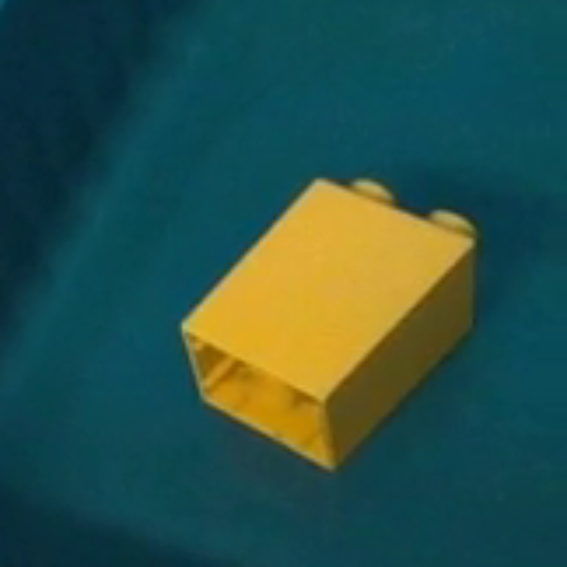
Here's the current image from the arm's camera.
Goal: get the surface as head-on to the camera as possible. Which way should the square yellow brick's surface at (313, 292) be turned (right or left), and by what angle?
turn it 6° right

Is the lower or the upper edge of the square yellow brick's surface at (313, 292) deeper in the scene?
the upper edge

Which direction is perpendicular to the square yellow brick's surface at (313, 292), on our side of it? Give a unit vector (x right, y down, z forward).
x=-0.10, y=-0.54, z=-0.84

